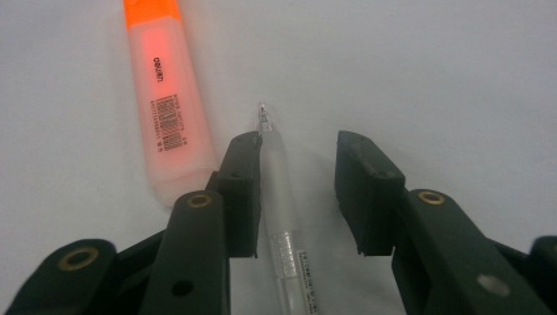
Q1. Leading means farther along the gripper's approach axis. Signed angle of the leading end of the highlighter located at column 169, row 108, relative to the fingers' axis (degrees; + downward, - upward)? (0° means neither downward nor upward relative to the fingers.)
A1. -51

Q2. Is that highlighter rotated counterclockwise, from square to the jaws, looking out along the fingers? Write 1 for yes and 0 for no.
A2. 1

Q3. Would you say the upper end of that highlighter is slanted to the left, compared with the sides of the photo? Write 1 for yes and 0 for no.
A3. 1

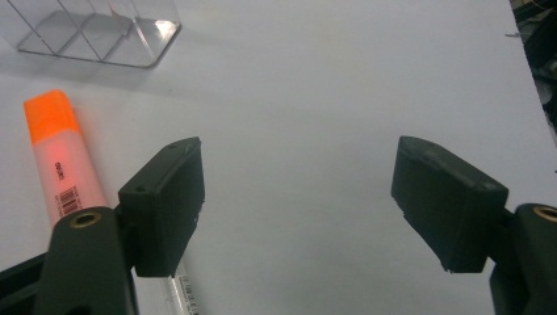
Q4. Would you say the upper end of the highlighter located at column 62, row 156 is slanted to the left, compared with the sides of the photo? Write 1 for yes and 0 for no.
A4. 1

